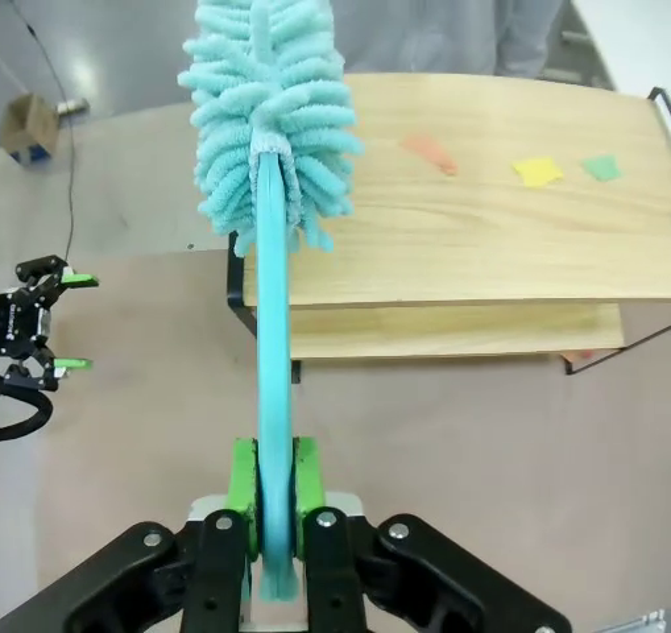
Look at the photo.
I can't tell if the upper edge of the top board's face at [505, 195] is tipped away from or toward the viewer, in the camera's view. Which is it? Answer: away from the viewer
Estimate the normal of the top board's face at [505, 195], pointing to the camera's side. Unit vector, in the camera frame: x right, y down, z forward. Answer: [-0.02, -0.28, -0.96]
